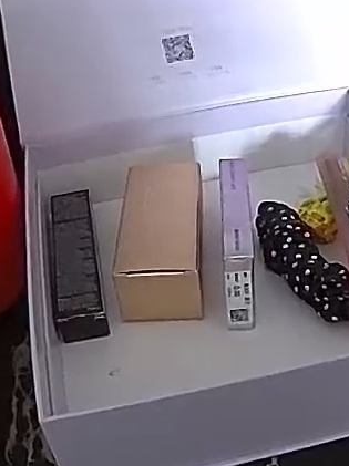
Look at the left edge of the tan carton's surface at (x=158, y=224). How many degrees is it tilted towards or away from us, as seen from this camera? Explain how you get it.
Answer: Normal (right, down, forward): [-0.06, -0.77, -0.63]
Result: away from us by 7 degrees
